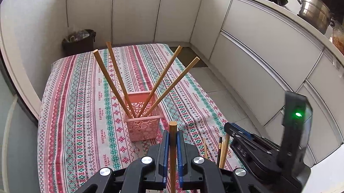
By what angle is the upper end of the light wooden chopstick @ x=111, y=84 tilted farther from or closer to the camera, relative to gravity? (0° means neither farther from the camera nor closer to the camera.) Farther from the camera by 4°
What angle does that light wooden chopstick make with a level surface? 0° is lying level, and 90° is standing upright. 74°
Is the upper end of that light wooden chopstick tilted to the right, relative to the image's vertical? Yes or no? No
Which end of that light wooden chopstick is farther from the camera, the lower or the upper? The lower end
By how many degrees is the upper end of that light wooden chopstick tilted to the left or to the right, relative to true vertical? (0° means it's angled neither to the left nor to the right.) To the left by 16°
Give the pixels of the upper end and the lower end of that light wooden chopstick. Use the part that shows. x=94, y=50 and x=131, y=118
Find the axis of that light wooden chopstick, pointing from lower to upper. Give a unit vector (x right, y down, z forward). [-0.09, -0.64, -0.76]
